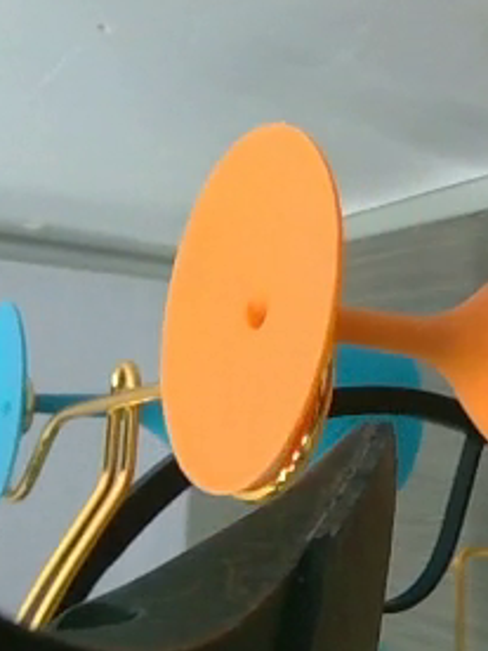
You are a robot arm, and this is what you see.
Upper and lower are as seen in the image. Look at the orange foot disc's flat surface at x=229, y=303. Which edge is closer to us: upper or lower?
The lower edge.
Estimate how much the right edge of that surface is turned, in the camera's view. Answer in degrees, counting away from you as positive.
-64
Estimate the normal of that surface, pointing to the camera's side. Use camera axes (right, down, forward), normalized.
[-0.88, -0.16, -0.46]
